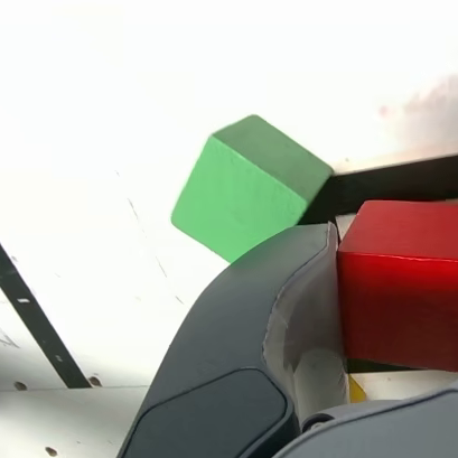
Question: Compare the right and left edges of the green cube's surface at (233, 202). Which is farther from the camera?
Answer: Left.

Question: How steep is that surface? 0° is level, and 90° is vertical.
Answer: 1 deg.

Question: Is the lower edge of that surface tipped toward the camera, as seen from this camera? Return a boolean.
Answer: False

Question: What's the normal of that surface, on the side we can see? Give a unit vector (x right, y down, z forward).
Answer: (-0.37, 0.39, -0.84)

